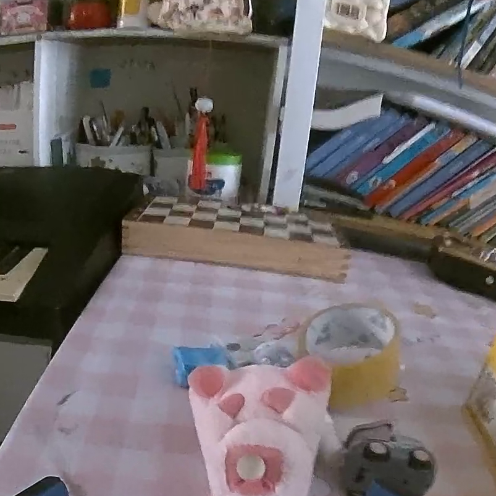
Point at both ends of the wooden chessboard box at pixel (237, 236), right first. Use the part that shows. (350, 255) and (122, 222)
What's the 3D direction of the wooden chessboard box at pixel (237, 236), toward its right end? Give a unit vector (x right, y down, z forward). x=0.99, y=0.14, z=0.01
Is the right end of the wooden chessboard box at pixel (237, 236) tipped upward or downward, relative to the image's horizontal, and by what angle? Downward by 8 degrees.
